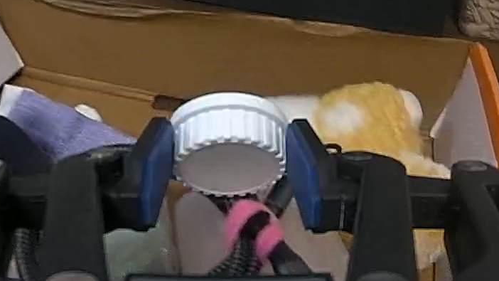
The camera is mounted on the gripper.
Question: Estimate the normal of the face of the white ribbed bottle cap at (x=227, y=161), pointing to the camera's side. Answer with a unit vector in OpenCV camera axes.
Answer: x=0.08, y=0.68, z=-0.73

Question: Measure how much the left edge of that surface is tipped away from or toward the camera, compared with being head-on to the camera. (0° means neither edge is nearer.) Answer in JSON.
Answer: {"direction": "toward", "degrees": 3}

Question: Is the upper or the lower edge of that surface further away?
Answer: lower

